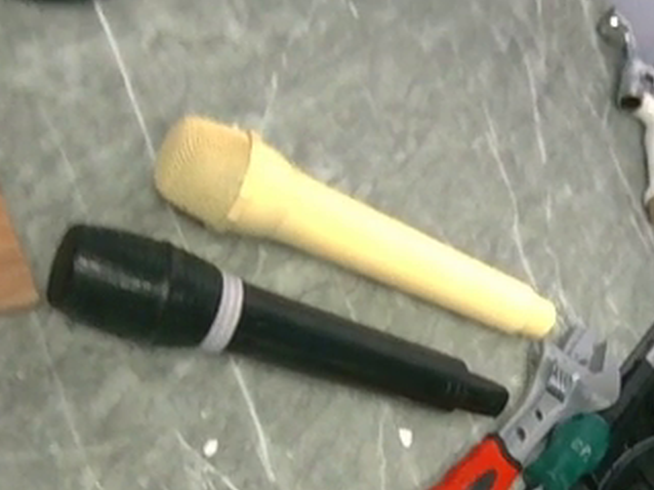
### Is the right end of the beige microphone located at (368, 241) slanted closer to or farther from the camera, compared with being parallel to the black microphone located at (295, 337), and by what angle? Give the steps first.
Ends: right (554, 324); left (160, 150)
Axis, left to right (right, down, forward): (0.83, 0.34, 0.44)
Other ends: right (508, 400); left (52, 265)
Other axis, left to right: (0.84, 0.31, 0.44)
Result: 0°

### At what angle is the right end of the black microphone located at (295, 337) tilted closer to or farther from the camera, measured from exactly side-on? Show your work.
Ends: right (508, 400); left (52, 265)
Axis, left to right (right, down, forward): (0.84, 0.31, 0.44)
Result: 28° farther

